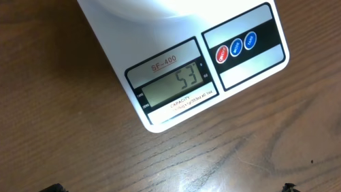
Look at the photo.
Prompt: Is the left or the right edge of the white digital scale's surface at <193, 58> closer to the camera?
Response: Left.

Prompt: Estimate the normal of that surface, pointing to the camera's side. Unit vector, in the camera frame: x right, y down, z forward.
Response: [0.16, 0.10, -0.98]

